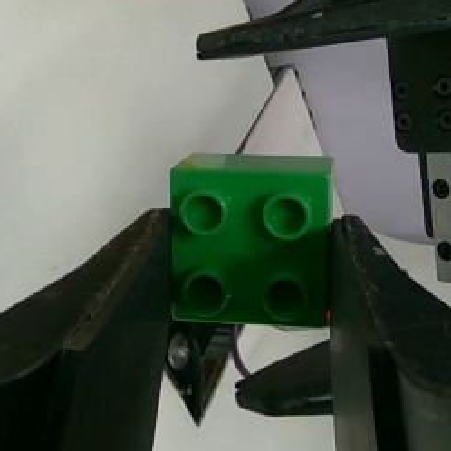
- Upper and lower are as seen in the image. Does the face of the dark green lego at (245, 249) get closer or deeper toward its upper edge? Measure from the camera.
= Closer.
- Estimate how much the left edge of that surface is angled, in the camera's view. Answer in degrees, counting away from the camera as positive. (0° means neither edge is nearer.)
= 9
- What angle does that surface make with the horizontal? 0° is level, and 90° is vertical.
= 71°.
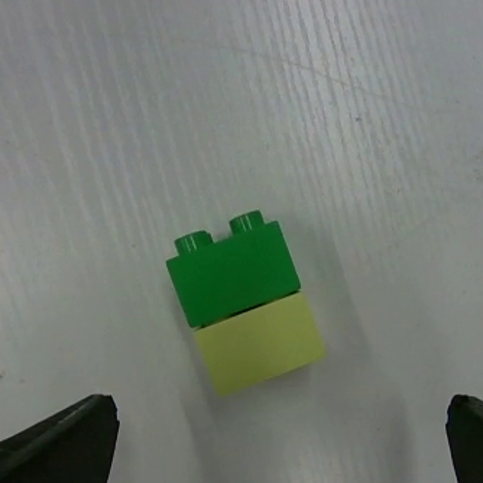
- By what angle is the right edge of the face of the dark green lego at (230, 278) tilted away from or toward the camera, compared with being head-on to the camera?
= 2° toward the camera.
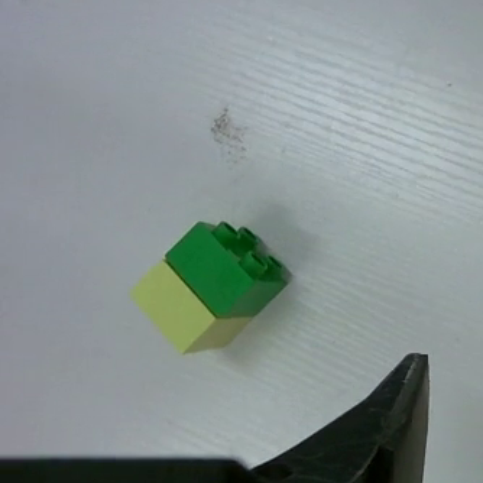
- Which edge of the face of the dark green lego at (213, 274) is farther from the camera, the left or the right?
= The left edge.
